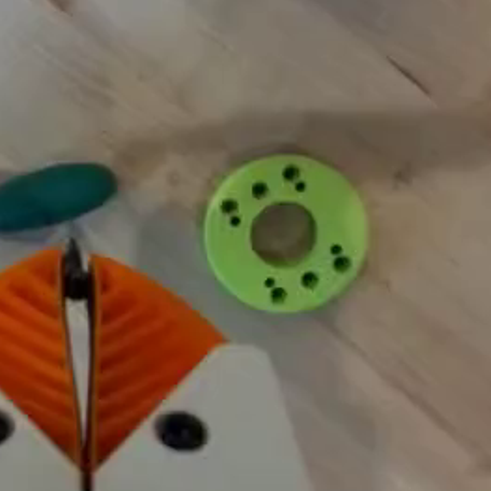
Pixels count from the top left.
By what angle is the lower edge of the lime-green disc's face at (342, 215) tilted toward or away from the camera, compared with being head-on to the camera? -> 4 deg away from the camera
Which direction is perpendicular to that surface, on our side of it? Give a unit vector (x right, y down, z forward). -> (0.05, 0.11, -0.99)
